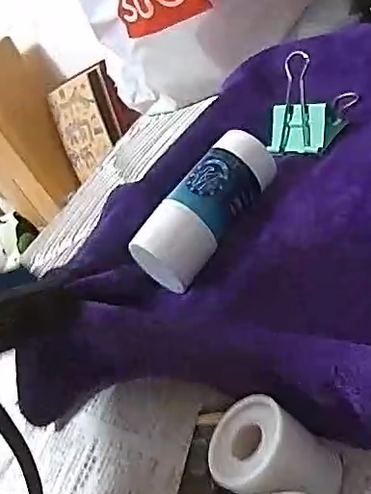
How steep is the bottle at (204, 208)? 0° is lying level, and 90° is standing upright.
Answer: 0 deg
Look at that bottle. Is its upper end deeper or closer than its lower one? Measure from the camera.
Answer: deeper
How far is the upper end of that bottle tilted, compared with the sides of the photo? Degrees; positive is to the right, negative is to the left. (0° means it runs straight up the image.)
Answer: 40
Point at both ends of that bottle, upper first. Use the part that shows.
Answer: (262, 142) and (150, 277)
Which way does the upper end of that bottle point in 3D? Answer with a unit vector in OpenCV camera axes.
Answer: [0.61, -0.75, 0.26]
